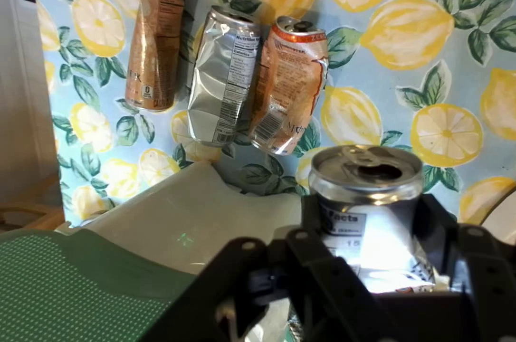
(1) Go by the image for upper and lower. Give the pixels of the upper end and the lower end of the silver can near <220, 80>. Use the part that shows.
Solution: <235, 10> and <207, 145>
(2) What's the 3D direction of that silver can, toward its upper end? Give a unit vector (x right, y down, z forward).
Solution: [0.25, -0.78, -0.57]
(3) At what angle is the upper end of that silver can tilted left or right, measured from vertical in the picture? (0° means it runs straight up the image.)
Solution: 12 degrees right
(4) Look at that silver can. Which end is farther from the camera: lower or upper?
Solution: Lower
